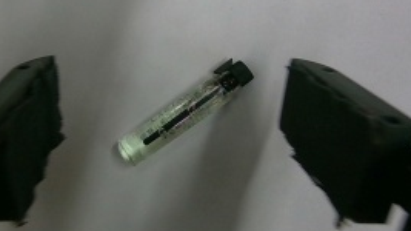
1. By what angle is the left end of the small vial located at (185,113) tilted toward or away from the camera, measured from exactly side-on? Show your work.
Ends: left (122,157); right (248,68)
Axis, right to left (right, down, forward): (-0.81, 0.58, 0.06)
Result: away by 6 degrees
